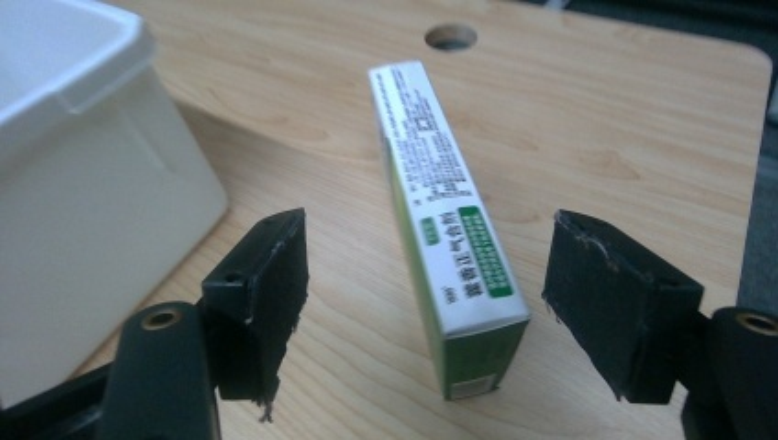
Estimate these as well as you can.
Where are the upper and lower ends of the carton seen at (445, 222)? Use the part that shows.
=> (395, 60) and (496, 391)
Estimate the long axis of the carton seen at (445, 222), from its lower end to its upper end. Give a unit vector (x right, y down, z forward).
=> x=-0.17, y=-0.81, z=0.55
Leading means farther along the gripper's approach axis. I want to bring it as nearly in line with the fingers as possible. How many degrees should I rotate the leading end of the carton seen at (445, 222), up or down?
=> Turn it 38 degrees down.
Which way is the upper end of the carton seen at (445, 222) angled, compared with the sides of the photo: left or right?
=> Left.
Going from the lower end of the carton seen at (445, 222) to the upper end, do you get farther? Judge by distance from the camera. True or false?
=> True.
